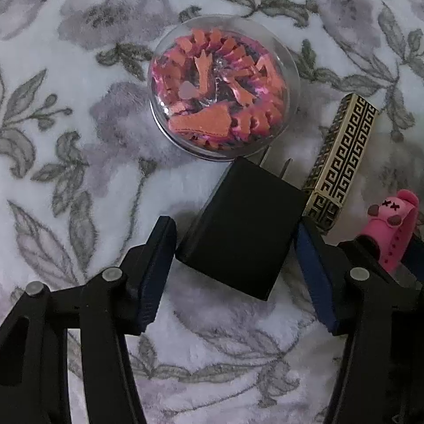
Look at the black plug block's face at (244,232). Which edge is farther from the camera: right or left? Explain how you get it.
Normal (right, down, forward): x=0.14, y=-0.05, z=-0.99
Result: the right edge

